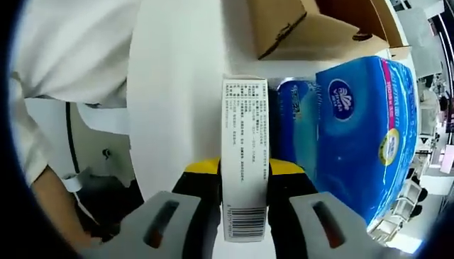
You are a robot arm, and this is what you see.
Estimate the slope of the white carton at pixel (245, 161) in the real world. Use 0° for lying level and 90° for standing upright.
6 degrees
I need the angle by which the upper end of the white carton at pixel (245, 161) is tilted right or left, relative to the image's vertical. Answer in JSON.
{"direction": "left", "degrees": 1}
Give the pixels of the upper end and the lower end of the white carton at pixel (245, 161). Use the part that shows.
(244, 78) and (246, 242)
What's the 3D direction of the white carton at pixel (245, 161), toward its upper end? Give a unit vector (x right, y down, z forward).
[-0.01, -1.00, -0.02]
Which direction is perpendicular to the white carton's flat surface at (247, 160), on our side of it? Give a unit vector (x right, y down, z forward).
[-0.02, 0.02, -1.00]
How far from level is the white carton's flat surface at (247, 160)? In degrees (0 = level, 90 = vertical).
10 degrees
